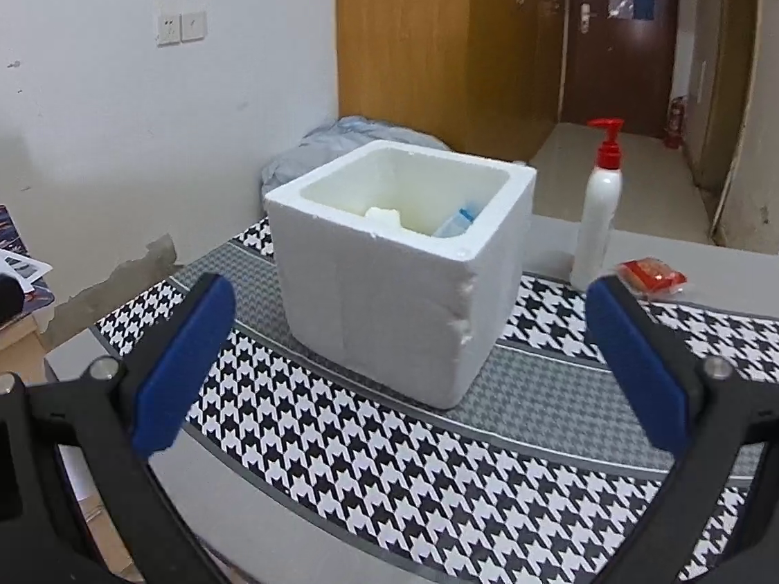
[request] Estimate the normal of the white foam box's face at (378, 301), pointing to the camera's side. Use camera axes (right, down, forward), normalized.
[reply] (-0.51, 0.55, -0.66)
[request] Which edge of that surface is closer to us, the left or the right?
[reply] right
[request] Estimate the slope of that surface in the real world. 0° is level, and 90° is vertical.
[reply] 90 degrees
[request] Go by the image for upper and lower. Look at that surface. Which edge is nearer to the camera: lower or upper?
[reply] upper
